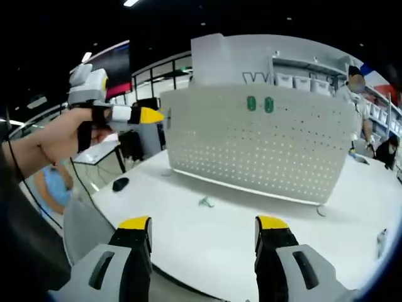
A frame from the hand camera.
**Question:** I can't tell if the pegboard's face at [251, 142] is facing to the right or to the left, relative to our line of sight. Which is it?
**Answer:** left

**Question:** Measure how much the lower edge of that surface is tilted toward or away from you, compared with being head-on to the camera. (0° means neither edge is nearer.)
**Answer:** 19 degrees away

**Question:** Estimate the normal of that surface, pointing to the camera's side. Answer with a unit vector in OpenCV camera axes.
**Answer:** [-0.51, 0.38, -0.77]

